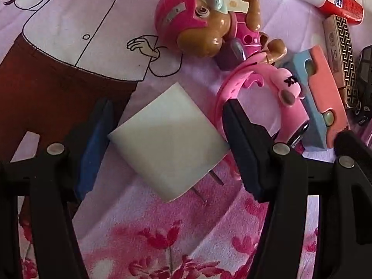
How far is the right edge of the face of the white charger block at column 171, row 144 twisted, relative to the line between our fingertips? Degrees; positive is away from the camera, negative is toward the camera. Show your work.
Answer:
Normal (right, down, forward): [0.22, 0.02, -0.98]
Line between the fingertips: [0.99, -0.02, 0.10]
Result: 7
